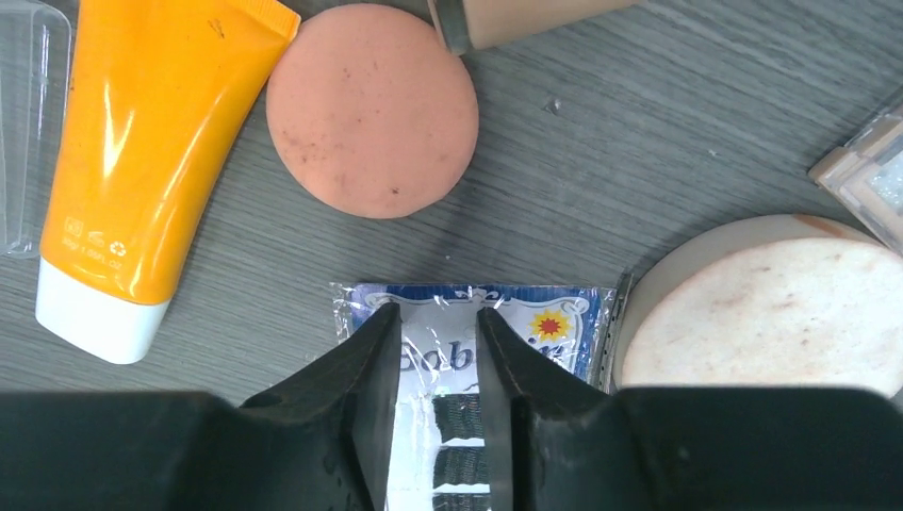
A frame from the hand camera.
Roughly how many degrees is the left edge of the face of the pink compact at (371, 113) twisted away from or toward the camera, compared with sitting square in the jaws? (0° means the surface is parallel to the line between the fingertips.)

Away from the camera by 1 deg.

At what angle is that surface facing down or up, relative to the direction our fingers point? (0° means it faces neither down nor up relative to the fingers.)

Up by 22 deg.

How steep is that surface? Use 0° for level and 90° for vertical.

1 deg.

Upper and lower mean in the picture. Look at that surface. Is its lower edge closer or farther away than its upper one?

Farther away.

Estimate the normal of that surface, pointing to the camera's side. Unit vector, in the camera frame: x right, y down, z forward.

(-0.01, 0.46, -0.89)

